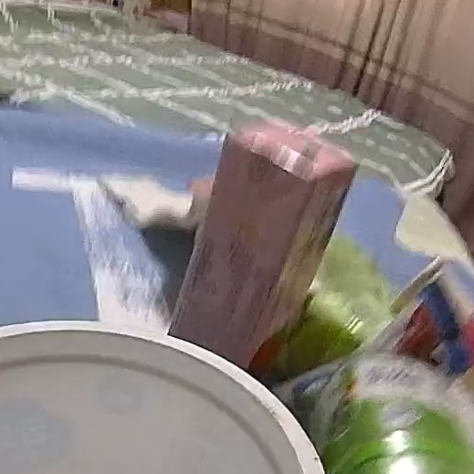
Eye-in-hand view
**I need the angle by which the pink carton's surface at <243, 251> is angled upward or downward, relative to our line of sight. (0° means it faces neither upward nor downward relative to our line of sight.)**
Downward by 16°

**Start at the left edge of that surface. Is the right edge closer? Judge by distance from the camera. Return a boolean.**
True

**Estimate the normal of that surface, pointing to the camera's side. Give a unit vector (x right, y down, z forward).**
x=-0.46, y=0.23, z=-0.86

